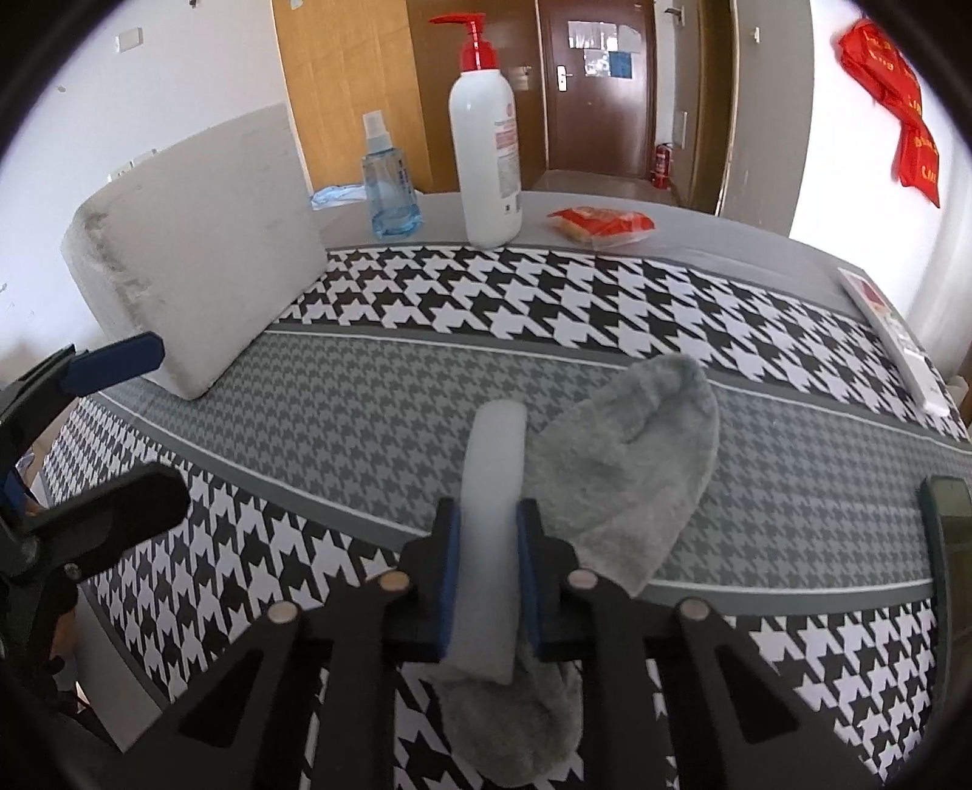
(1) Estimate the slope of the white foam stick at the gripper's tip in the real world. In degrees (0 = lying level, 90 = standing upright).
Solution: 4 deg
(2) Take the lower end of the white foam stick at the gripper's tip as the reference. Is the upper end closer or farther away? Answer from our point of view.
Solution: farther away
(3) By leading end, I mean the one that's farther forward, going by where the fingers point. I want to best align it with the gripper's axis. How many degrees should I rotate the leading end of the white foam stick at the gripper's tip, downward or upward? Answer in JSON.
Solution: {"turn": "down", "degrees": 31}
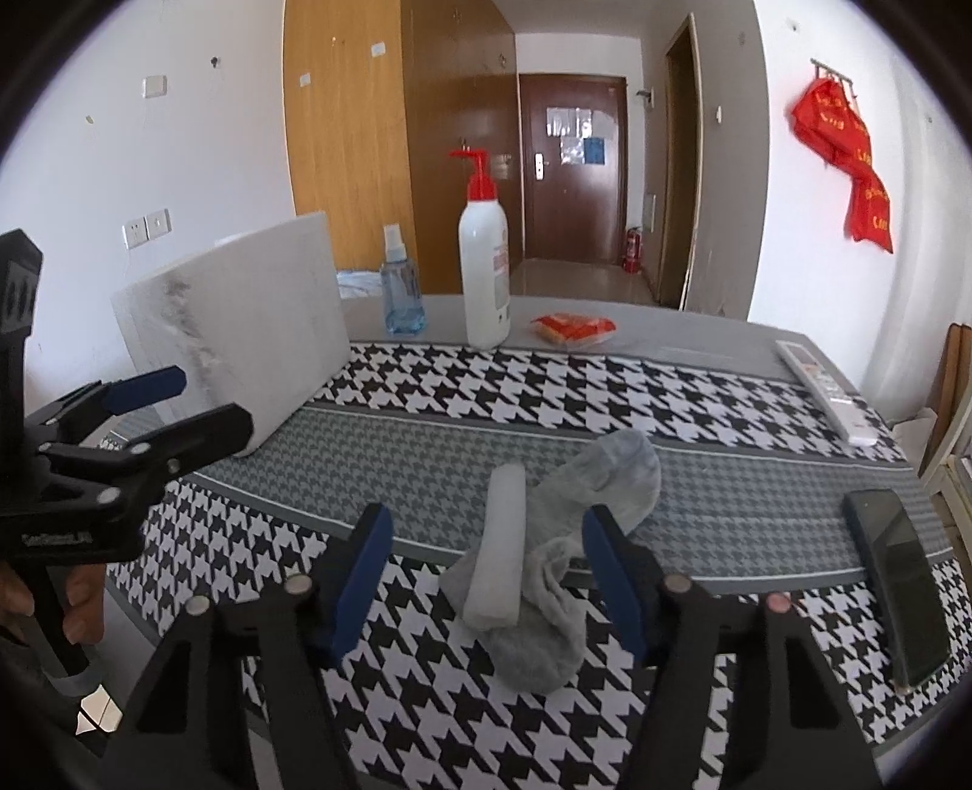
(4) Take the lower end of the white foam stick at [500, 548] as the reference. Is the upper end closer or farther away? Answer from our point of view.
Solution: farther away
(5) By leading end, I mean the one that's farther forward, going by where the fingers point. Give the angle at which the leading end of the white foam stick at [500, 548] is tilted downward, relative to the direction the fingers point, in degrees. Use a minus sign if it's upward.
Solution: -9
